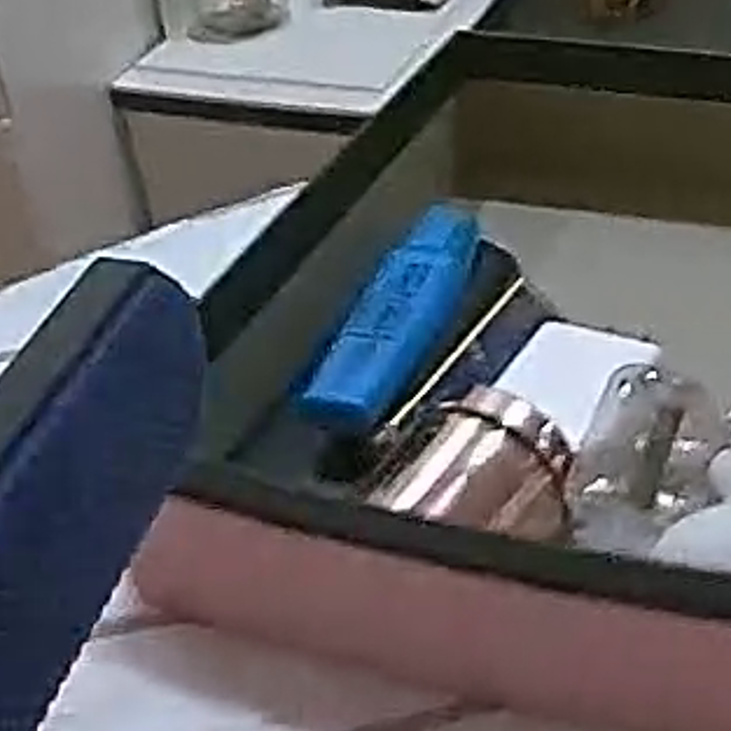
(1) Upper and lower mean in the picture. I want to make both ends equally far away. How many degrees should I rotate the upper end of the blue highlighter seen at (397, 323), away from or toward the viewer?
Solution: Turn it toward the viewer by 47 deg.
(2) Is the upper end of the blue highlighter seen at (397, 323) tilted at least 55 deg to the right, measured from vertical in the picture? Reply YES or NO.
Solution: NO
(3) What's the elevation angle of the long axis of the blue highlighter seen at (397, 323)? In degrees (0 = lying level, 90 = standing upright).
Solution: 1 deg.
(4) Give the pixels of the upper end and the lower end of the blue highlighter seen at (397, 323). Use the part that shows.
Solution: (468, 210) and (326, 436)
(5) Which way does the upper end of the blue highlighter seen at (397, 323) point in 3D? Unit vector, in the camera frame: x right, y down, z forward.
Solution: [0.39, -0.60, 0.70]
